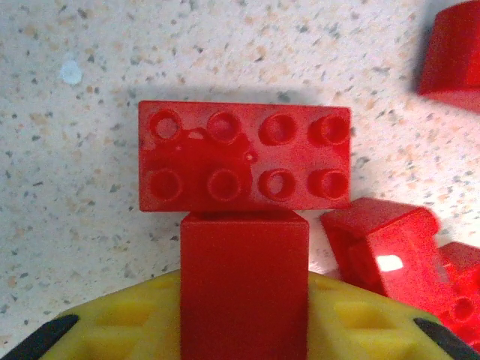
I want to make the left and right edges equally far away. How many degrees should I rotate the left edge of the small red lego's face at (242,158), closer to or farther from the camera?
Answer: Turn it 8° farther from the camera
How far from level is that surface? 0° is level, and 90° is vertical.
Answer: 3°
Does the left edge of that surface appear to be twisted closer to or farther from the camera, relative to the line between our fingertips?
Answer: Closer to the camera
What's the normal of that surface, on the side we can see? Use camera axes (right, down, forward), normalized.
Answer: (0.12, -0.01, -0.99)
